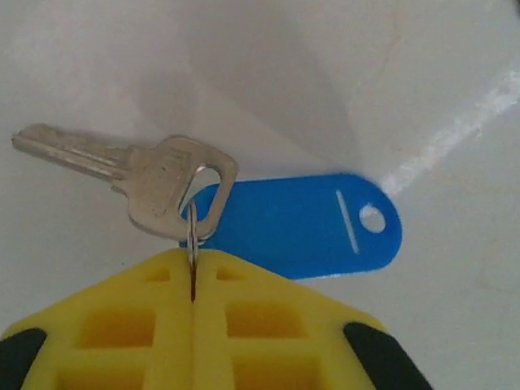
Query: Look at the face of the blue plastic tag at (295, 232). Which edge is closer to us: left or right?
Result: The left edge
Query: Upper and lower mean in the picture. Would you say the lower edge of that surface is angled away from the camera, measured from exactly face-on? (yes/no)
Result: No
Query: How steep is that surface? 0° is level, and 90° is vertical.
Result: 45°
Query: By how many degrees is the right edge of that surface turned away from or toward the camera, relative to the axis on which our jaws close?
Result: 1° away from the camera
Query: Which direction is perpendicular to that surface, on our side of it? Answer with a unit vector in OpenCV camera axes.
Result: (0.13, -0.33, -0.93)
